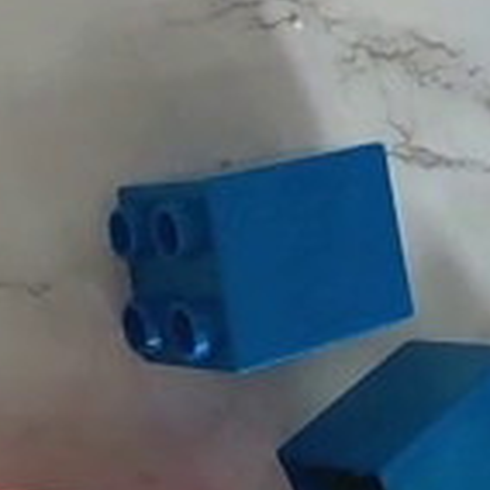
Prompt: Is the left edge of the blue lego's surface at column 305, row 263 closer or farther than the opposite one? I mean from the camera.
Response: Closer.

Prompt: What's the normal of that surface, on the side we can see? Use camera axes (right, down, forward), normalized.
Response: (0.54, -0.02, -0.84)

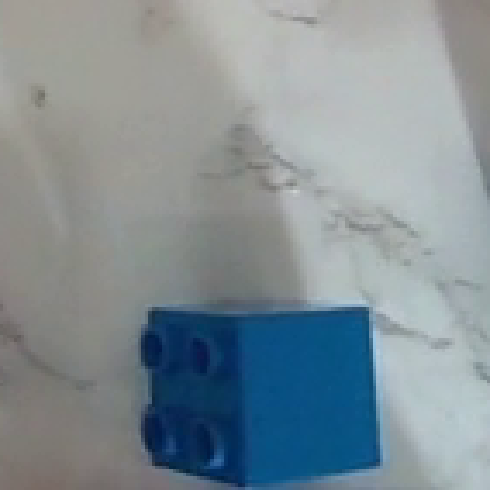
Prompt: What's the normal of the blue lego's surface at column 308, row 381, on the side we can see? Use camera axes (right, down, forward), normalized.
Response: (0.65, -0.02, -0.76)

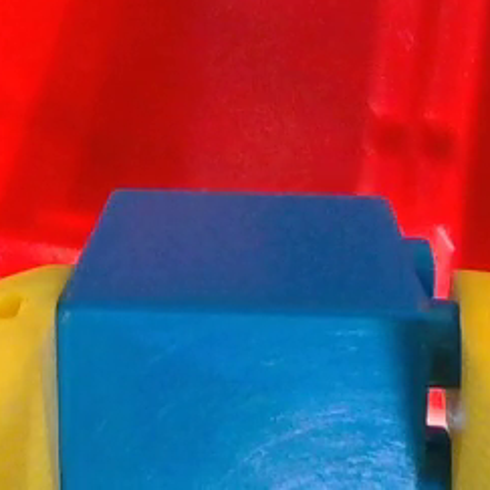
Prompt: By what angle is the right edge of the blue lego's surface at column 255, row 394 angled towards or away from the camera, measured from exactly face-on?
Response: Towards by 1°.

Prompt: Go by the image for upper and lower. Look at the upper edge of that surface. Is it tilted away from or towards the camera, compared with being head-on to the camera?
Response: Towards.

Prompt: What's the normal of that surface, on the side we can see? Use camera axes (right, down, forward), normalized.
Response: (-0.03, 0.40, -0.92)

